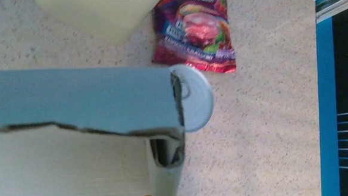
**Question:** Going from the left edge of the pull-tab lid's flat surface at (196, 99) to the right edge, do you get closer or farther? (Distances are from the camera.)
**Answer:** farther

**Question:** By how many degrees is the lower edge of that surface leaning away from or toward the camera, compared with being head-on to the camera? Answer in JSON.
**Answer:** {"direction": "toward", "degrees": 13}

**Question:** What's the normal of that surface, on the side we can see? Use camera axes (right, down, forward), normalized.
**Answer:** (0.46, -0.19, -0.87)

